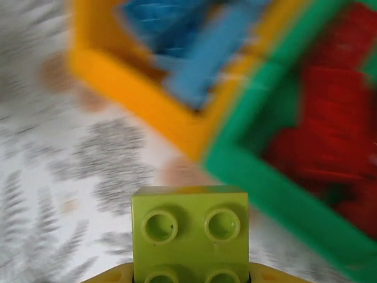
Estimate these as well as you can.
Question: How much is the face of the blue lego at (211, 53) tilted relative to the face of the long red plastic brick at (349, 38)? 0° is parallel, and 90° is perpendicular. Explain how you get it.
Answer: Normal (right, down, forward): x=0.00, y=-0.25, z=-0.97
Other normal: x=-0.05, y=-0.24, z=-0.97
Result: 3 degrees

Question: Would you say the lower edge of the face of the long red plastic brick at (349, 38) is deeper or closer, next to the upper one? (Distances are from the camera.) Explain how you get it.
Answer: Normal (right, down, forward): x=-0.05, y=-0.24, z=-0.97
Result: closer

